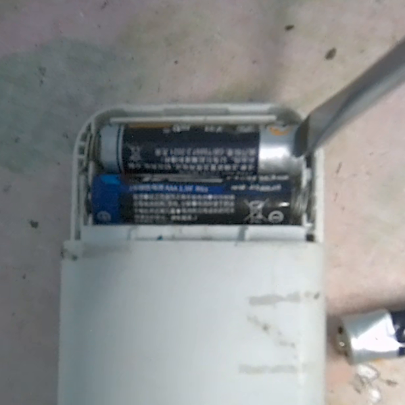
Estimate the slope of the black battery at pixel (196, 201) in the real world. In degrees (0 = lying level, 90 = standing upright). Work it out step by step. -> Ends: right (302, 204); left (90, 199)
Axis, left to right (right, down, forward): x=1.00, y=0.03, z=-0.02
Up: x=-0.11, y=-0.21, z=-0.97
Result: 6 deg
